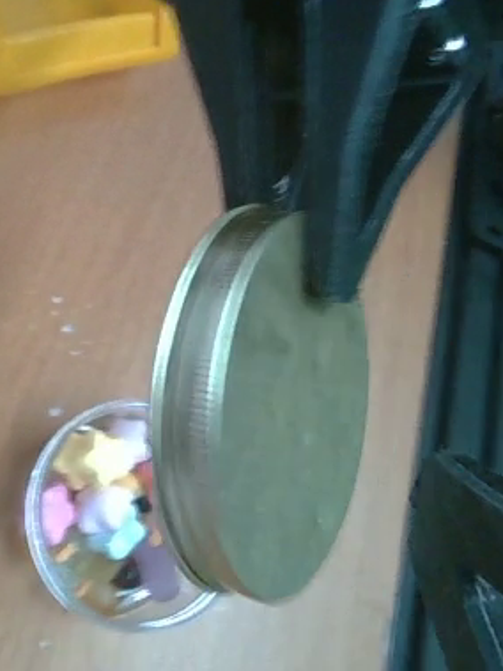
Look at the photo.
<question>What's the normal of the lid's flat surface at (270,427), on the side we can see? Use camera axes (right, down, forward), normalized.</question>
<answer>(0.89, 0.08, -0.45)</answer>
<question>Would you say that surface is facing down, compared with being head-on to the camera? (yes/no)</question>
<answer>yes</answer>
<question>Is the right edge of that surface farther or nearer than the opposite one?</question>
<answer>farther</answer>
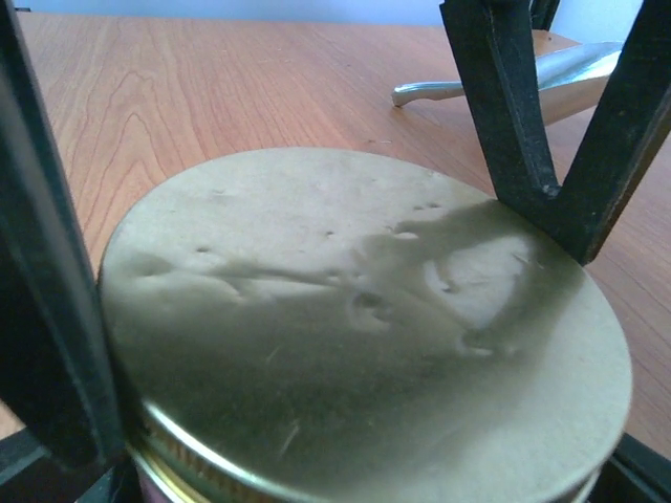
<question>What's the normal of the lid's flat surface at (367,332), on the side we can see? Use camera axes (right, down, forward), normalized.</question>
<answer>(0.17, -0.75, -0.64)</answer>
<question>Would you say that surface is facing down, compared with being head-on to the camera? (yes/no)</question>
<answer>no</answer>
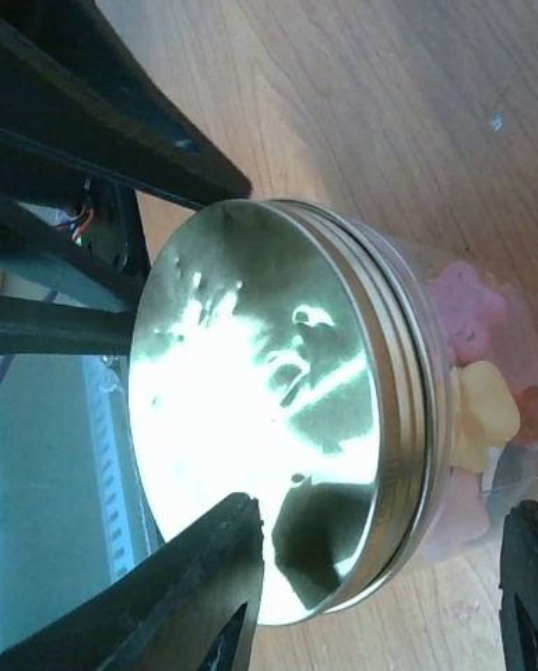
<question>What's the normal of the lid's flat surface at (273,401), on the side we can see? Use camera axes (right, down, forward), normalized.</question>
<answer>(-0.78, 0.00, -0.63)</answer>
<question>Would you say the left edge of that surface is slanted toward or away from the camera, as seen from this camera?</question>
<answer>away from the camera</answer>
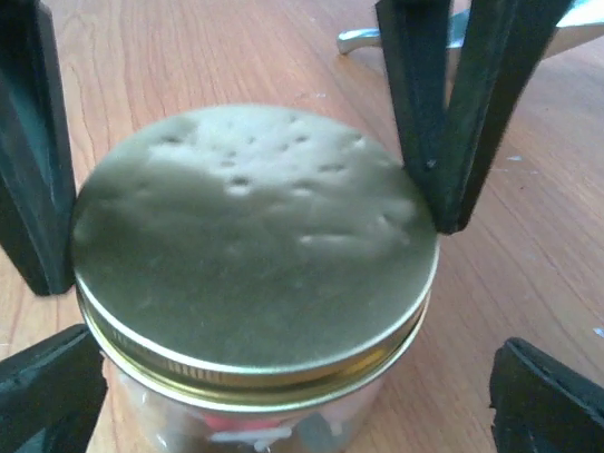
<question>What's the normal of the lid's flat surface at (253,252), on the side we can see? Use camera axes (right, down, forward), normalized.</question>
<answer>(0.08, -0.69, -0.72)</answer>
